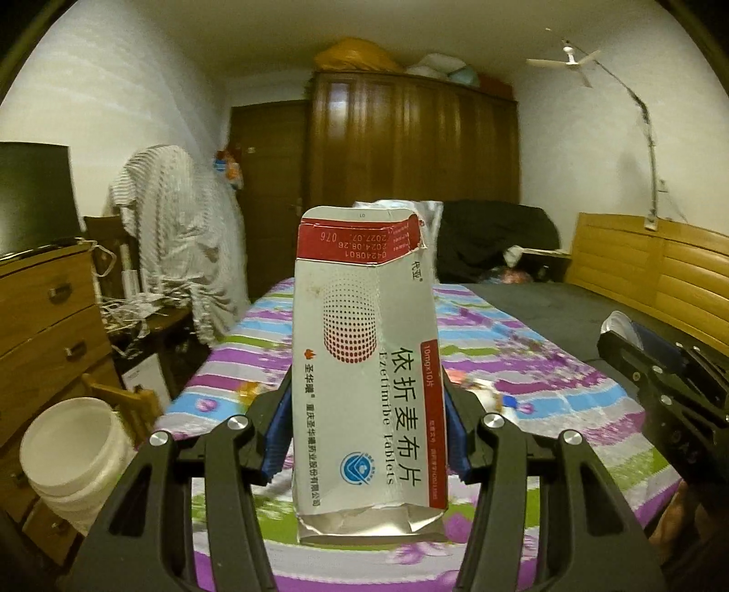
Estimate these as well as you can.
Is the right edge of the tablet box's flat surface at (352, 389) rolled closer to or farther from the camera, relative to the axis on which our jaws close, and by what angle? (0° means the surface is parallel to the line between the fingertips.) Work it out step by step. Normal (right, down, forward): [0.10, -0.39, -0.92]
Line between the fingertips: [1.00, 0.01, 0.00]
Result: 5 degrees farther
